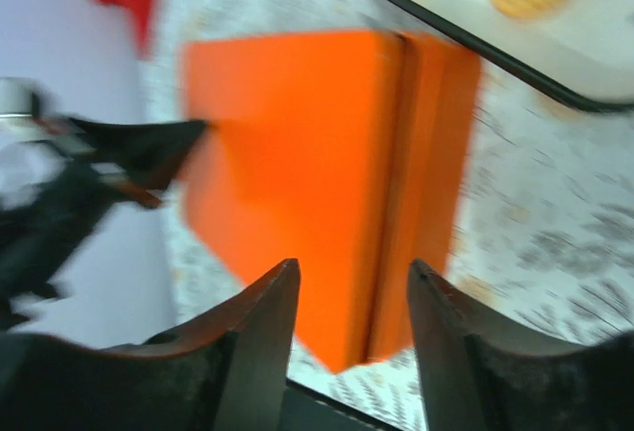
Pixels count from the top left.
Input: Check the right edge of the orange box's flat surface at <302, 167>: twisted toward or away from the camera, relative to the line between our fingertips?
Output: Toward
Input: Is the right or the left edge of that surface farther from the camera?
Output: Left
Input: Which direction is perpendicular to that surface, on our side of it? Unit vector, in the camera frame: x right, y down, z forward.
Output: (-0.82, 0.08, -0.56)
